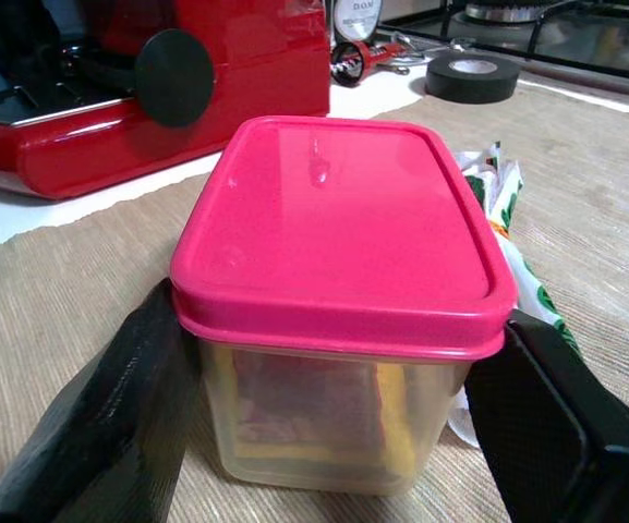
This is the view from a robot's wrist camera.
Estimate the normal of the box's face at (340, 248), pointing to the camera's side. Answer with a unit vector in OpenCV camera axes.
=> [0.04, -0.83, -0.56]
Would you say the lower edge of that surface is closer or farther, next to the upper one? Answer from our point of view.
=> closer
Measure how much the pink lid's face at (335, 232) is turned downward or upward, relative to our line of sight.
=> upward by 60 degrees
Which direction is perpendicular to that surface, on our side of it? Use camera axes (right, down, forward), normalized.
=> [0.05, -0.82, -0.56]
